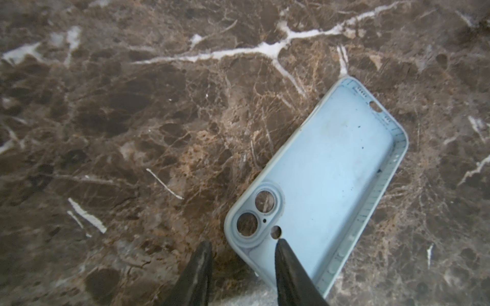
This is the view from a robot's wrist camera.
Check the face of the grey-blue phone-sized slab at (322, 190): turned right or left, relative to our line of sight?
Right
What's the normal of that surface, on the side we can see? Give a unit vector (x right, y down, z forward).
(0.19, -0.19, -0.96)
